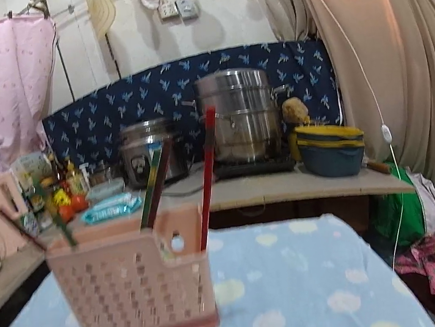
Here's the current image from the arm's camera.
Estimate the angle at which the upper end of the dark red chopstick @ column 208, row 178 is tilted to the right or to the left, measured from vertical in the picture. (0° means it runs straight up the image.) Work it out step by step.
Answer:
Ends: upper column 211, row 106; lower column 203, row 251
Result: 3° right
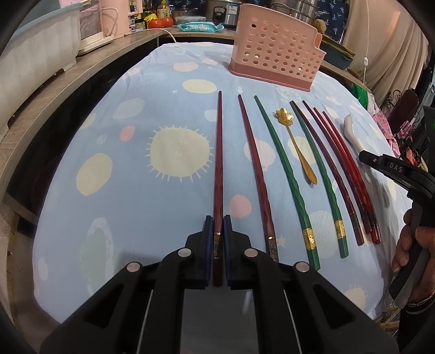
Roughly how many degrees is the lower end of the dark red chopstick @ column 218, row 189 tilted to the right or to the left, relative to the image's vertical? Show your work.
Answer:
Ends: lower column 217, row 286; upper column 219, row 91
Result: 1° left
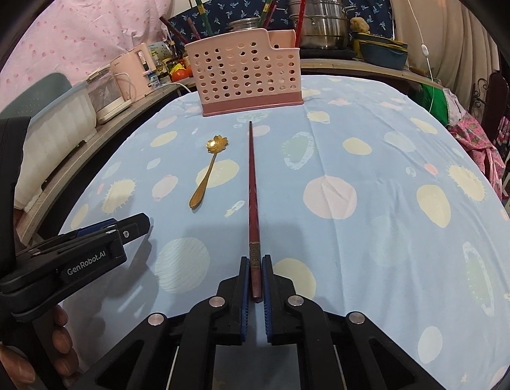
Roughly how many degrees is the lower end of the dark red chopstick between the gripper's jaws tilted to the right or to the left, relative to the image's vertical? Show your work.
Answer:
Ends: lower column 257, row 302; upper column 250, row 121
Result: 2° right
